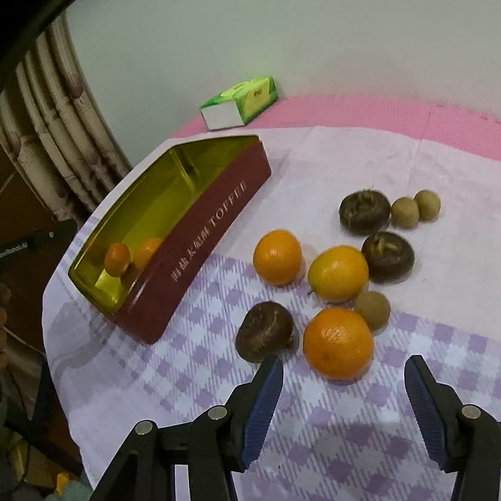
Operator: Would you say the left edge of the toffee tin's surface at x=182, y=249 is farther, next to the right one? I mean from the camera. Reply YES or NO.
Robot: NO
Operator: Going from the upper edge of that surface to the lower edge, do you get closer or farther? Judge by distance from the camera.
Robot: Farther
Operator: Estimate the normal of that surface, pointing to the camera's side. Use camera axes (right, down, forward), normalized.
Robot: x=0.78, y=0.17, z=-0.60
